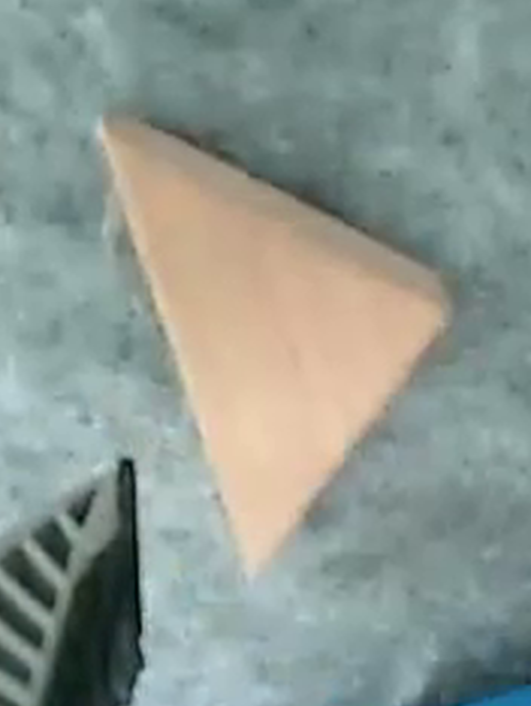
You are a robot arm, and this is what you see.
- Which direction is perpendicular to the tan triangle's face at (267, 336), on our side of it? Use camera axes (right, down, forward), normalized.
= (-0.02, 0.32, -0.95)
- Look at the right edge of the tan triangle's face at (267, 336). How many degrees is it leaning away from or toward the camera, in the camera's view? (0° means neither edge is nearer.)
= 1 degree toward
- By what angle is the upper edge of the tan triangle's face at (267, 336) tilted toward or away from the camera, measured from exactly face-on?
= 18 degrees toward
